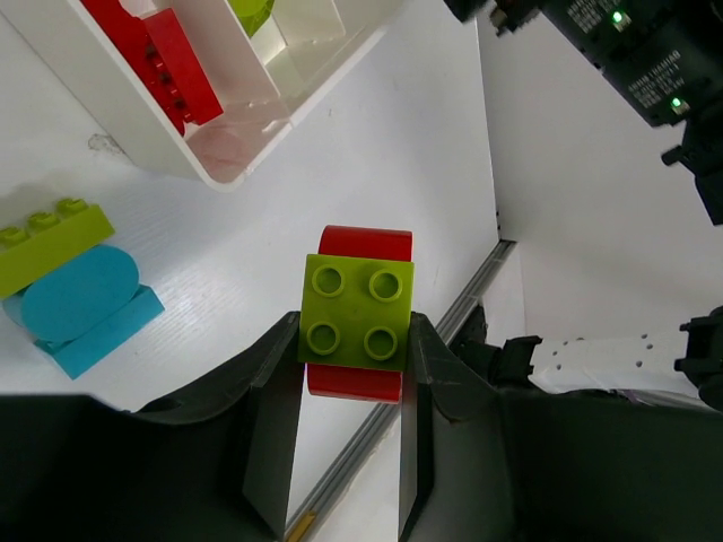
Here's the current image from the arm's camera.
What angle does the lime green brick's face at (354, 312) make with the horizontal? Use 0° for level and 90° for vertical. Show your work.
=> Normal (right, down, forward): [-0.07, -0.10, -0.99]
Up: [0.79, 0.12, -0.60]
Result: 58°
